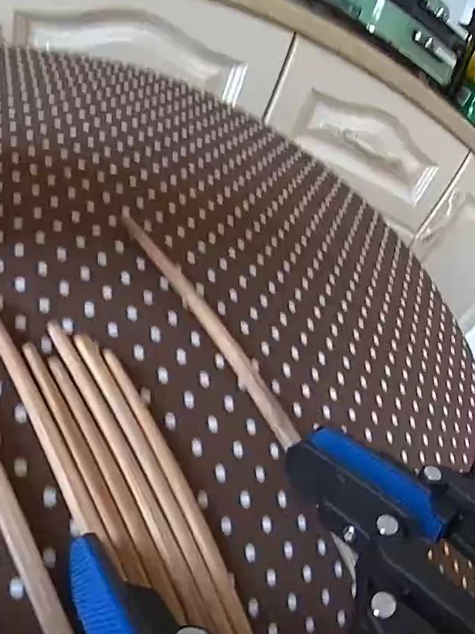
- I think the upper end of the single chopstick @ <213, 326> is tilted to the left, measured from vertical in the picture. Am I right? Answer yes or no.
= yes
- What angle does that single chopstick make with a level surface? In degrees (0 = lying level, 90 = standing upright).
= 0°
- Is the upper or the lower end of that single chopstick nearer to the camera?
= lower
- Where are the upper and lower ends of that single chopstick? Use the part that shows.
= <121, 215> and <291, 446>
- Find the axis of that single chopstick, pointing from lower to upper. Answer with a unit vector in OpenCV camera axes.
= (-0.60, -0.75, 0.29)
